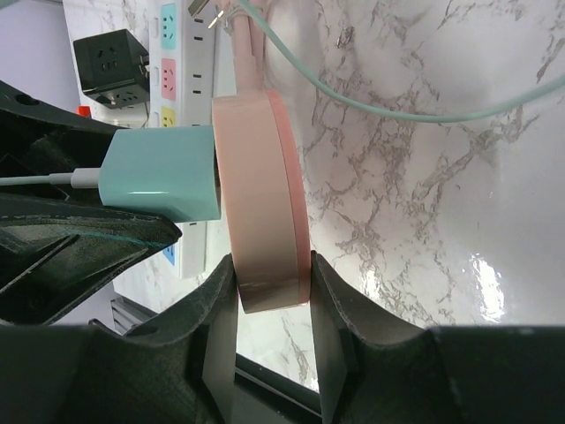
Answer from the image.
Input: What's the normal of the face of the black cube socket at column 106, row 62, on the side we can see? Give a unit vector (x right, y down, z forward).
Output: (0.03, 0.04, -1.00)
